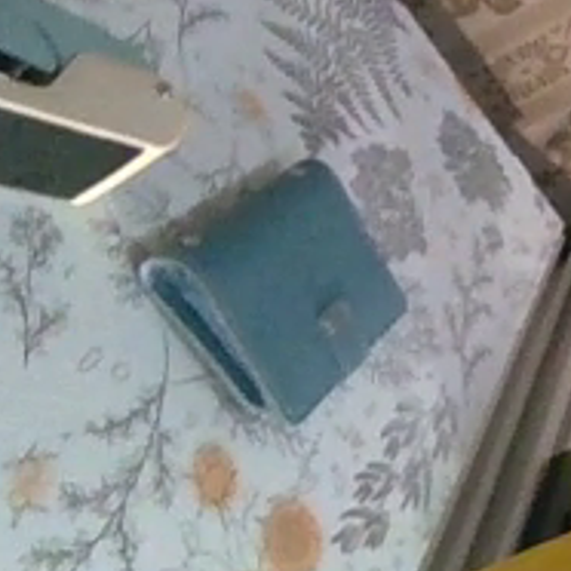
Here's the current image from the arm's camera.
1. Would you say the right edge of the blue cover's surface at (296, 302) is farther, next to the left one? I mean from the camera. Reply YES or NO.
YES
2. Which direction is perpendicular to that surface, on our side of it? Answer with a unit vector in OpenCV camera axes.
x=0.73, y=-0.31, z=-0.61
